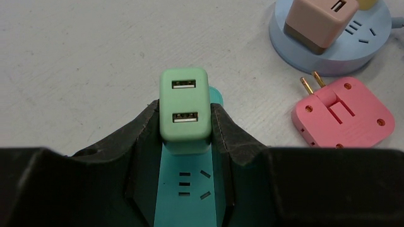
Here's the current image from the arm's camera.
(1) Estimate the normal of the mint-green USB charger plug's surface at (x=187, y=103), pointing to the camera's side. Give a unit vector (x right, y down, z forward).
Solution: x=0.03, y=-0.33, z=-0.94
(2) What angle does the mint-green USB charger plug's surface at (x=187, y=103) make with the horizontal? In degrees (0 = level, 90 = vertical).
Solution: 6 deg
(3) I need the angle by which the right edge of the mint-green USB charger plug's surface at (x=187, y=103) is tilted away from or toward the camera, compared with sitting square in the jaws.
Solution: 1 deg away
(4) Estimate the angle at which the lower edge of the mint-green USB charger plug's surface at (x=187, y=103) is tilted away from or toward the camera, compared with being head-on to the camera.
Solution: 22 deg toward
